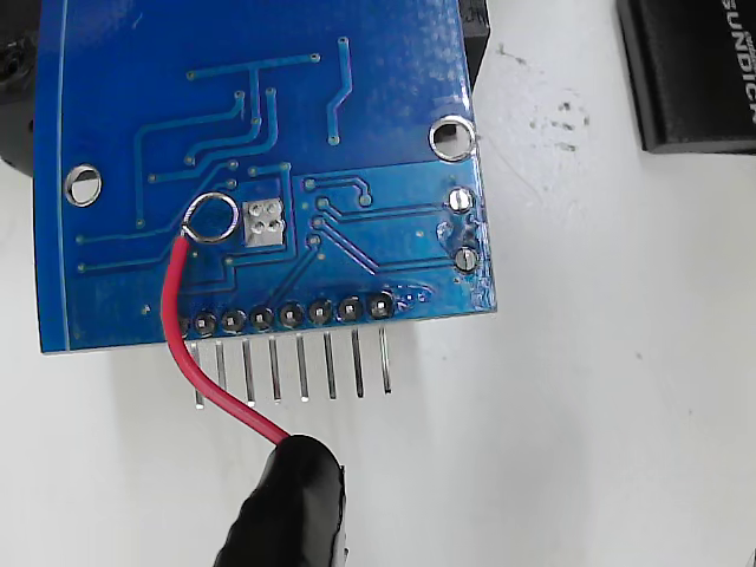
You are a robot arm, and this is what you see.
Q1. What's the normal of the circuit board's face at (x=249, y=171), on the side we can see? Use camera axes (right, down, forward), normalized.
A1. [-0.02, -0.08, -1.00]

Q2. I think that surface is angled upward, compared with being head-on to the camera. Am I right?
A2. Yes

